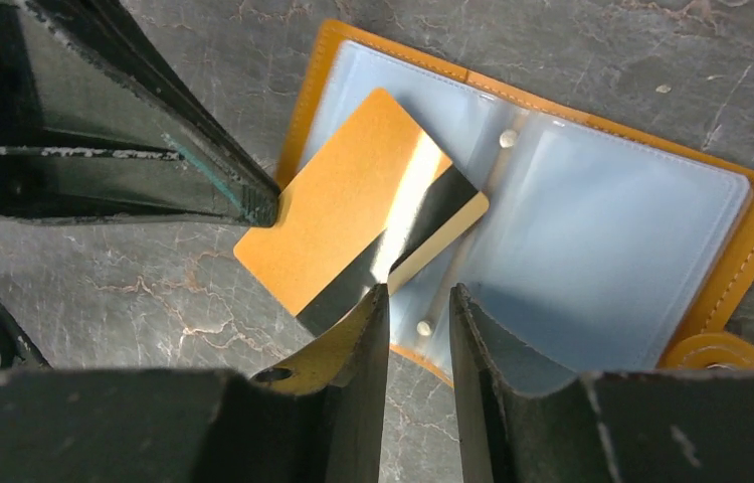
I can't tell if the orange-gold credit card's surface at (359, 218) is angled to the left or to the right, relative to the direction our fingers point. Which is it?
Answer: Left.
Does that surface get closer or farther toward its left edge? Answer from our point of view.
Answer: Farther.
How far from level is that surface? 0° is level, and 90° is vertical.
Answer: 17 deg.
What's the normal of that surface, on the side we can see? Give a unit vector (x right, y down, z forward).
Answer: x=-0.32, y=0.23, z=-0.92
